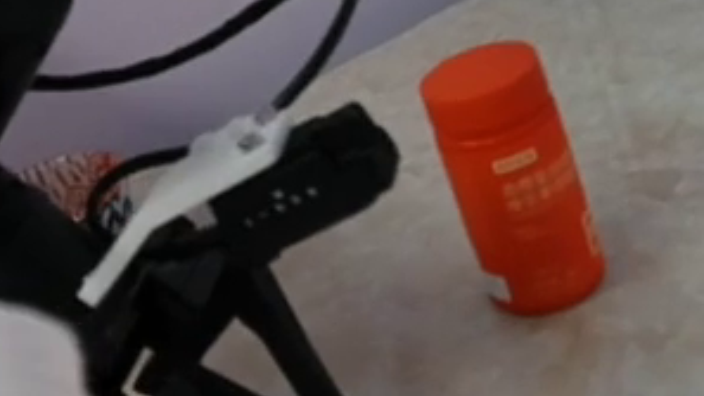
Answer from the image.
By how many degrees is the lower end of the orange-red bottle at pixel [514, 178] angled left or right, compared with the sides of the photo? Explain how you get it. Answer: Ends: lower [551, 310]; upper [475, 49]
Result: 16° right
